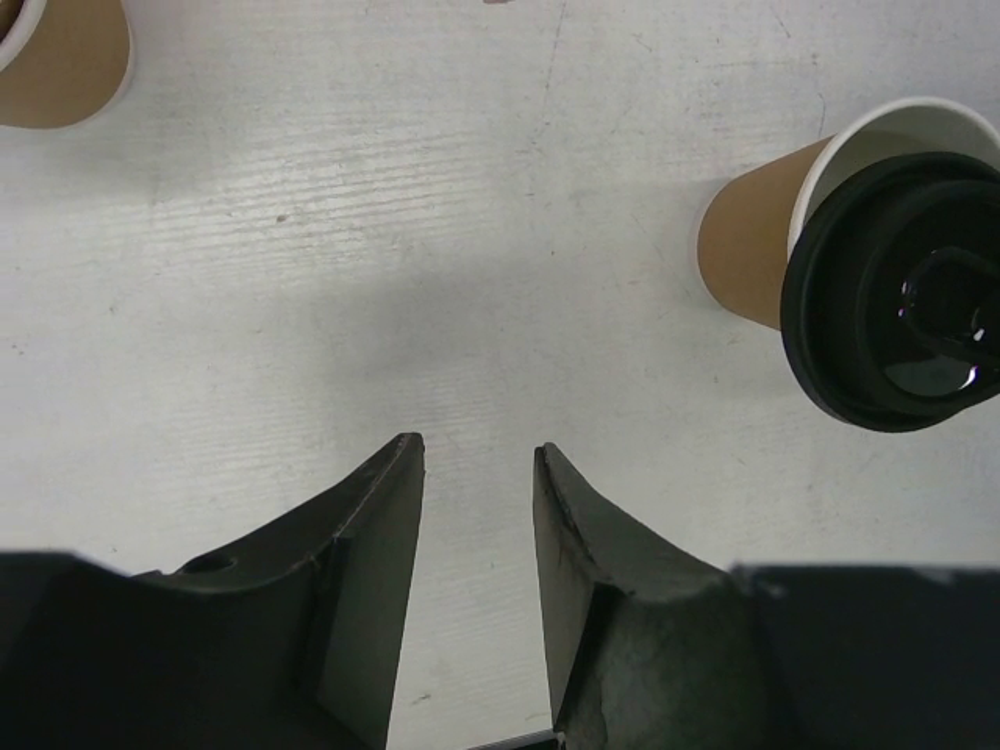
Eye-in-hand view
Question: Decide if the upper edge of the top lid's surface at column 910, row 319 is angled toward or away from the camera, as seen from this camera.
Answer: toward

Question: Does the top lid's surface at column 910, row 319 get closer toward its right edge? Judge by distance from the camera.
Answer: no

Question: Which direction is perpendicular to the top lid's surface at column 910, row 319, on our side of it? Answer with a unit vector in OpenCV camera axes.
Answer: x=0.22, y=0.23, z=-0.95

